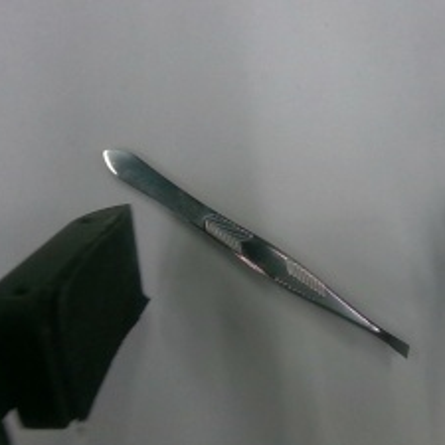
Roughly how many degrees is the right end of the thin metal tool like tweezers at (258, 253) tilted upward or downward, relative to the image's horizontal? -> down by 34°
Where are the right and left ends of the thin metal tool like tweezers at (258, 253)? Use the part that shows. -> (408, 353) and (104, 152)
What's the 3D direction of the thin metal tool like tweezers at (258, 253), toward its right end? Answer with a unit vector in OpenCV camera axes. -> (0.83, 0.55, -0.12)
